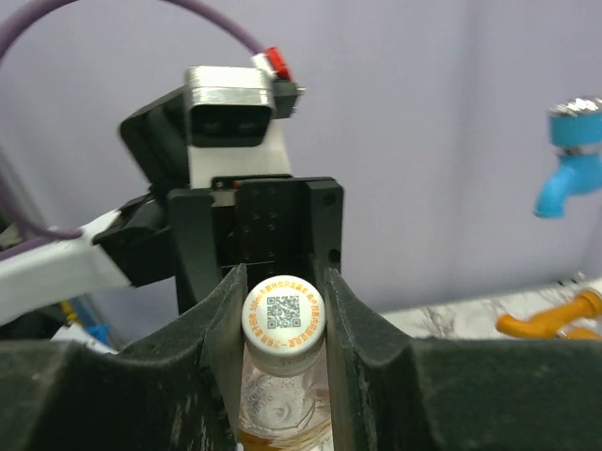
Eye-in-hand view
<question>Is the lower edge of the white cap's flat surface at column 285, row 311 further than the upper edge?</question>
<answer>No.</answer>
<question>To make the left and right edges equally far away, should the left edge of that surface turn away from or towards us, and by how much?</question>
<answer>Turn it 2° towards us.</answer>
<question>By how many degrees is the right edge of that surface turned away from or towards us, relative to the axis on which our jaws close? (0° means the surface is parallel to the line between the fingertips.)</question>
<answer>2° away.</answer>
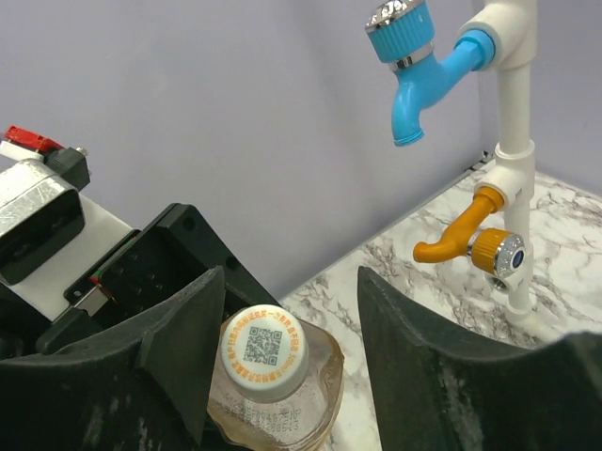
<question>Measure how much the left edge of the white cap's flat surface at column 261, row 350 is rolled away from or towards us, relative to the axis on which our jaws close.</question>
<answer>1° away.</answer>
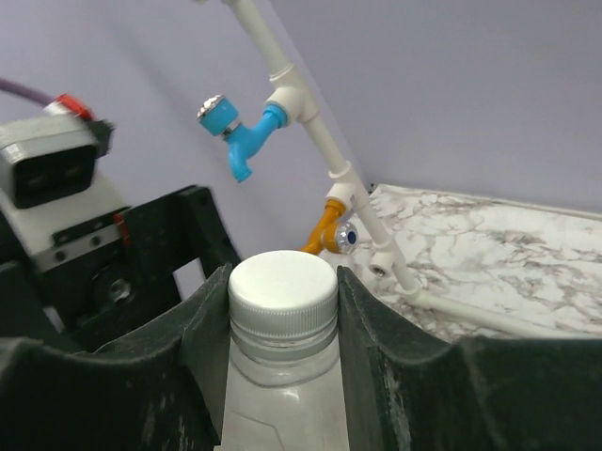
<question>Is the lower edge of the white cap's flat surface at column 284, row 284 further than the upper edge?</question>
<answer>No.</answer>
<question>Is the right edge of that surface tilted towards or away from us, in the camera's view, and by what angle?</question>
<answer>2° towards.</answer>
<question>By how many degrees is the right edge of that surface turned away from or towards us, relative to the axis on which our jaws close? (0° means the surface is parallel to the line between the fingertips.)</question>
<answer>1° away.</answer>
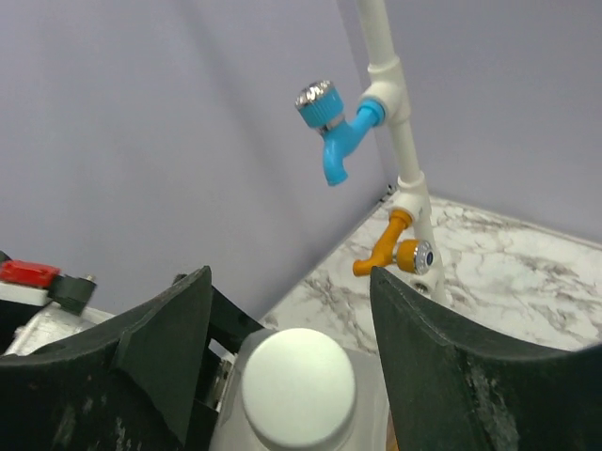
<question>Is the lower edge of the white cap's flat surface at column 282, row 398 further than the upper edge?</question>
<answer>No.</answer>
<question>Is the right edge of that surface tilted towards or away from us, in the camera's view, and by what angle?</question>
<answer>8° towards.</answer>
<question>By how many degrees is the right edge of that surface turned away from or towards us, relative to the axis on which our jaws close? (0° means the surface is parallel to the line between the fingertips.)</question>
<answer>4° towards.</answer>
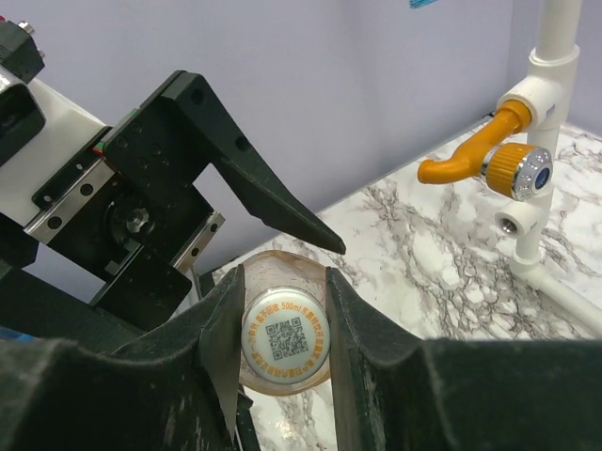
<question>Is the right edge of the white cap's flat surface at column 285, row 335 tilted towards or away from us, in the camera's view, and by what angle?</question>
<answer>1° away.</answer>
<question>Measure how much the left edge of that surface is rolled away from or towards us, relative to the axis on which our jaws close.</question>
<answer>5° towards.</answer>
